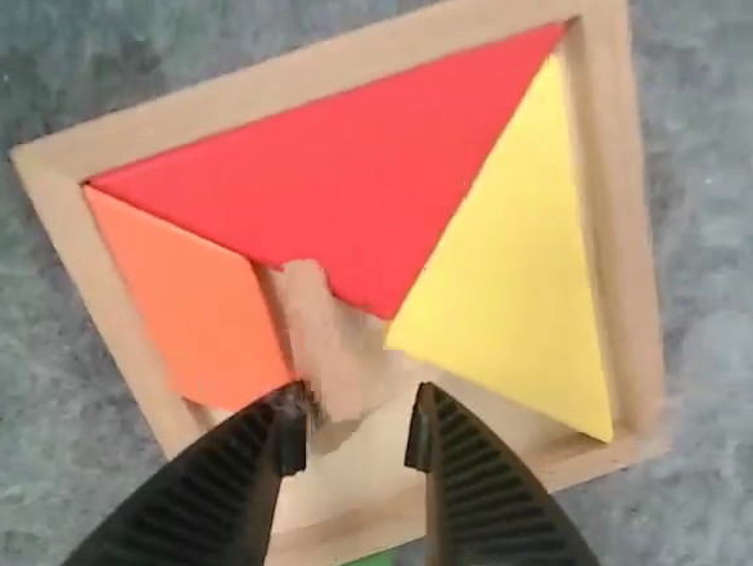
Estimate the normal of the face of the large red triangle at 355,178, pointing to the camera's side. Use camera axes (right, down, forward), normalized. x=0.21, y=0.31, z=-0.93
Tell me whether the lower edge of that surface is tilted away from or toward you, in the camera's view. Away.
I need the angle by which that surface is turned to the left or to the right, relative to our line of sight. Right by 10°.
